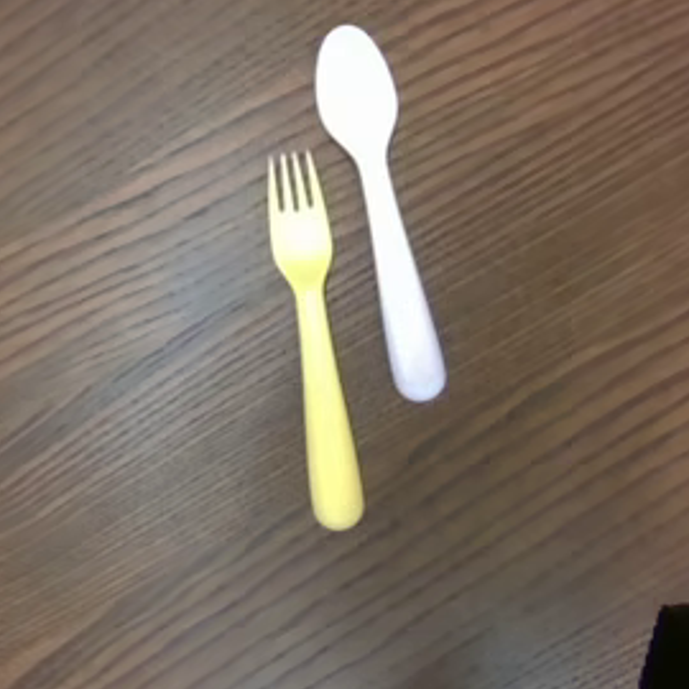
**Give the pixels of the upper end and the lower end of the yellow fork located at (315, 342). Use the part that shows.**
(289, 155) and (341, 529)

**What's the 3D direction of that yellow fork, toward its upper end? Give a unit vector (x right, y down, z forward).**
[-0.14, -0.99, -0.01]

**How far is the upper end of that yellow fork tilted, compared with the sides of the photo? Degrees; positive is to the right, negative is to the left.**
-8

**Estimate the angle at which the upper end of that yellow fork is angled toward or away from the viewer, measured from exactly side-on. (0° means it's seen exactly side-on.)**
0°

